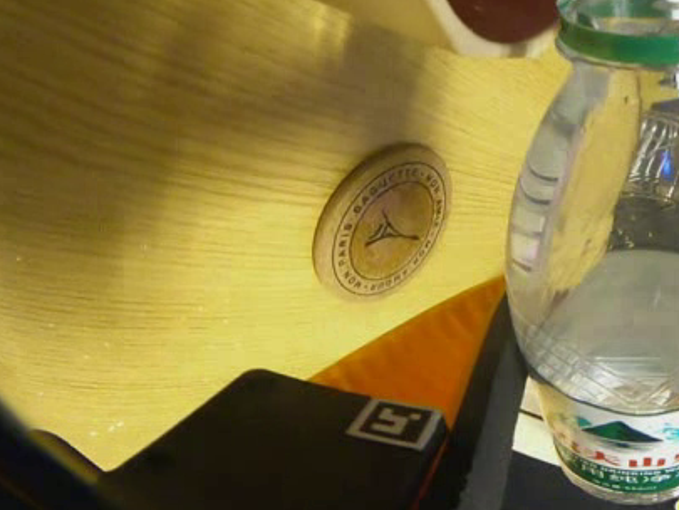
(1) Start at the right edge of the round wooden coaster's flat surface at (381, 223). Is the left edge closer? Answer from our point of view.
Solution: Yep.
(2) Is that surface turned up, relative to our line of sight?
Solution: Nope.
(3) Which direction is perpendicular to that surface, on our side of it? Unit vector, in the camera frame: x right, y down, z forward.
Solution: [0.68, 0.35, -0.65]
